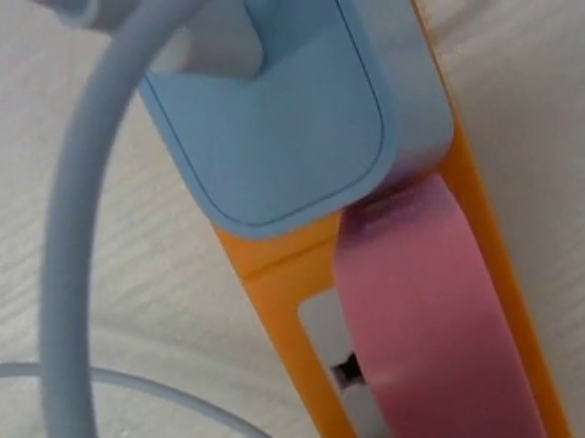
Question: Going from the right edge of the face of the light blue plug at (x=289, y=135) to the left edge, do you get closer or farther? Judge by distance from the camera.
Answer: Farther

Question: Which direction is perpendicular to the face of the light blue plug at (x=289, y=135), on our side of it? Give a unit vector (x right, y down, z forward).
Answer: [-0.30, 0.18, -0.94]

